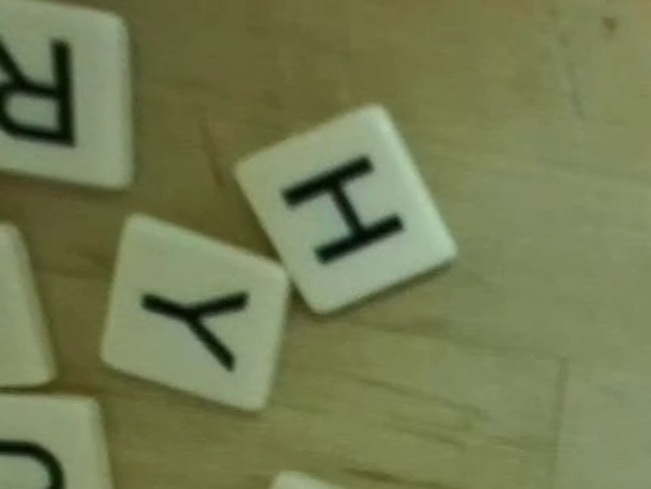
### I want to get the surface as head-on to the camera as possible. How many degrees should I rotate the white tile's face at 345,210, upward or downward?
Turn it 4° up

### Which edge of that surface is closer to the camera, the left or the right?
Right

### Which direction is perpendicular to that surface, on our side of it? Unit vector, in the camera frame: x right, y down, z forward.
(-0.29, 0.09, -0.95)

